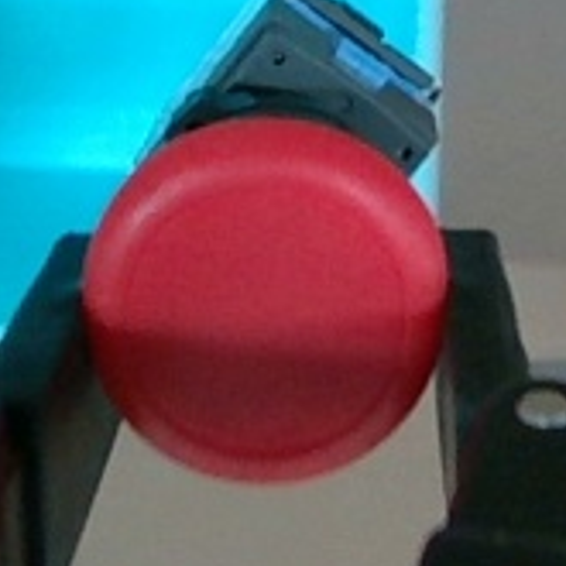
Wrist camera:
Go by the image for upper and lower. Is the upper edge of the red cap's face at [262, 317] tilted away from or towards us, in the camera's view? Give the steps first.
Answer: Normal (right, down, forward): x=-0.05, y=0.39, z=-0.92
Result: towards us
